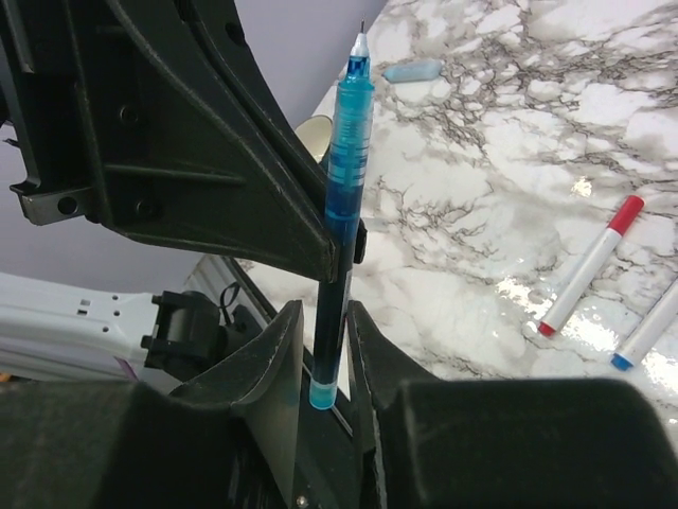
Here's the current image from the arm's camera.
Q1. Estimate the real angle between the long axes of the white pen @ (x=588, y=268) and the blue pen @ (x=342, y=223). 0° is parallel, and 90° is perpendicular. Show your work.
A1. Ends: upper (x=637, y=197); lower (x=543, y=334)
Axis, lower to upper (right, down, forward): [0.55, -0.83, -0.04]
Other ends: upper (x=363, y=24); lower (x=322, y=409)
Other axis, lower to upper: [0.09, -0.87, -0.49]
Result: 38°

